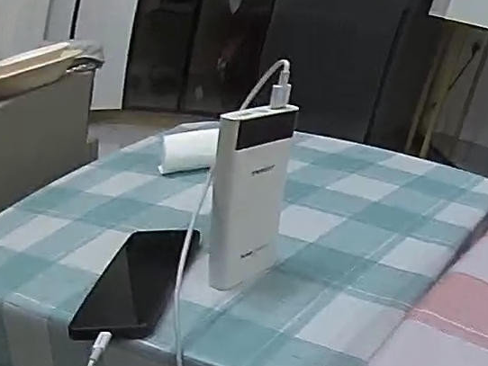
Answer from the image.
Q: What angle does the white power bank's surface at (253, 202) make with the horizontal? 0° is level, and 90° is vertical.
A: 89°
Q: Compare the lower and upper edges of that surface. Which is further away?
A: the lower edge
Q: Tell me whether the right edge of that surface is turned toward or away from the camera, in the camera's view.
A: away from the camera
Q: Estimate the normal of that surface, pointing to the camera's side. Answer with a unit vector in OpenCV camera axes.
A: x=0.65, y=0.26, z=-0.71
